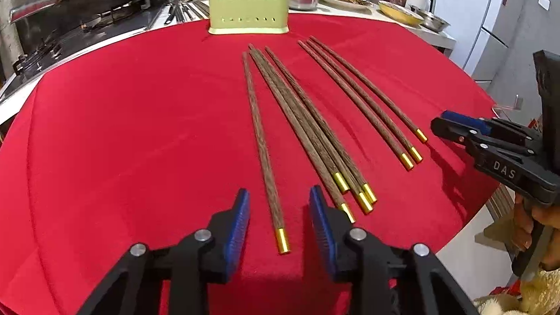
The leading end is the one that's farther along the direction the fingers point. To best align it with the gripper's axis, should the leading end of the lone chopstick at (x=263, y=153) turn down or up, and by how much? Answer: Turn it down by 34°
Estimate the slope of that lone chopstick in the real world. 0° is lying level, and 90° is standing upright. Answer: 1°
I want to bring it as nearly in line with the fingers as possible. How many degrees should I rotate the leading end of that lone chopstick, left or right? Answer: Turn it right by 14°
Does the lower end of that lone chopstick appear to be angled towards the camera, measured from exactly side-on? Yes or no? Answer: Yes
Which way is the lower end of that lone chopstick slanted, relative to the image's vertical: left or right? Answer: Right
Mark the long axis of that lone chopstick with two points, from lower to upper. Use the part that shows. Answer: (x=285, y=254) and (x=244, y=52)
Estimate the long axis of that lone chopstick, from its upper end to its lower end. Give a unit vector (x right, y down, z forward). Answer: (0.21, 0.79, -0.58)
